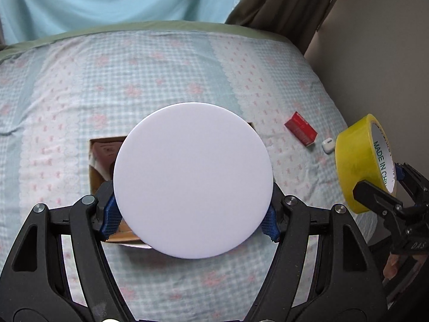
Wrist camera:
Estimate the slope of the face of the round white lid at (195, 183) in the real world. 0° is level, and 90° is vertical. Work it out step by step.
Normal (right, down, forward): [0.19, -0.04, -0.98]
Up: [0.29, -0.29, -0.91]
Result: 16°
